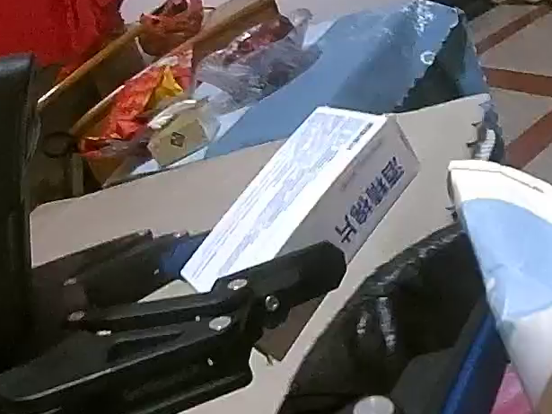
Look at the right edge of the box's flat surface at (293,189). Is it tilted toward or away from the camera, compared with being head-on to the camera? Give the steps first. Normal (right, down, forward): [-0.59, -0.64, -0.49]
Result: Toward.
